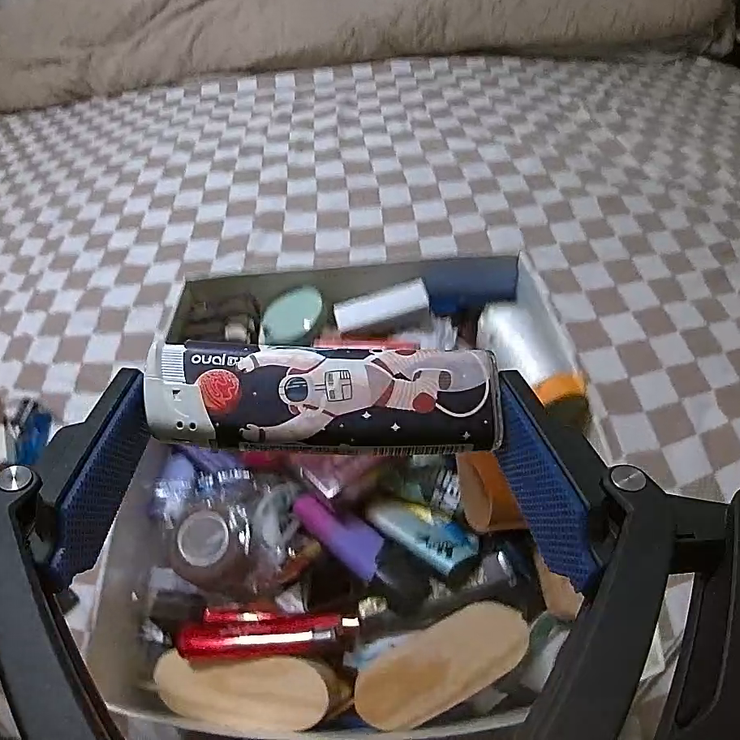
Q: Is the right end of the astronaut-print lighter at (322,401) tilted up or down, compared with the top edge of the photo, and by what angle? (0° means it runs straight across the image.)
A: 2° down
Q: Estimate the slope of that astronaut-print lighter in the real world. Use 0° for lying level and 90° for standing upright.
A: 7°
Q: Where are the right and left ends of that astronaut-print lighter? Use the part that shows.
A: (502,401) and (144,387)
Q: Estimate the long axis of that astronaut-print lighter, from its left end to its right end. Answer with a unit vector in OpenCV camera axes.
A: x=1.00, y=0.03, z=0.08
